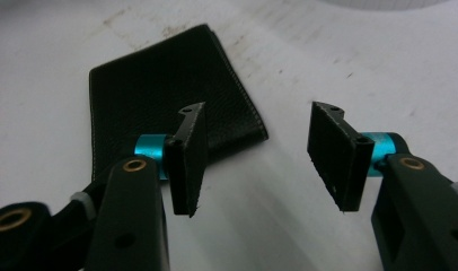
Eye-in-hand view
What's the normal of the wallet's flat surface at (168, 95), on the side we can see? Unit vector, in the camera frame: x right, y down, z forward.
(-0.21, -0.49, -0.85)

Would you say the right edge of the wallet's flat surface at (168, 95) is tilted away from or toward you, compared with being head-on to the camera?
toward

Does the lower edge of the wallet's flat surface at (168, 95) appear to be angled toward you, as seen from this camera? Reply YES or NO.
YES

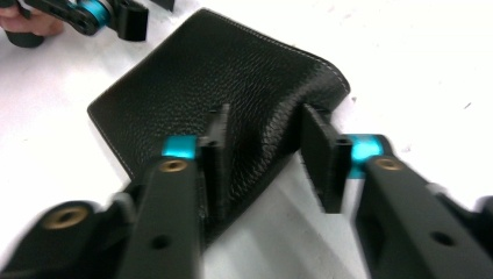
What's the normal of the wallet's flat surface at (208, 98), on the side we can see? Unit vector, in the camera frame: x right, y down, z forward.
(-0.28, -0.41, -0.87)

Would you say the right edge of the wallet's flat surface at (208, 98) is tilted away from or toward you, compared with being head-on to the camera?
toward

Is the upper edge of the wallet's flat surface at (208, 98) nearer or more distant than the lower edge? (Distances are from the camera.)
more distant

